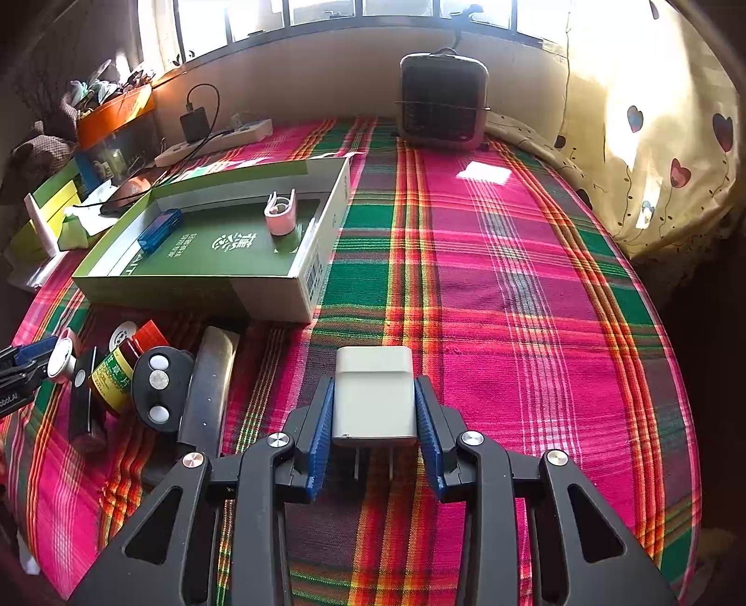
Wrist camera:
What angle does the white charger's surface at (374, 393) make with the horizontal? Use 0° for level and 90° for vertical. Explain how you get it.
Normal (right, down, forward): x=-0.04, y=-0.59, z=-0.81
Up: x=-0.03, y=-0.65, z=-0.76
Result: 5°
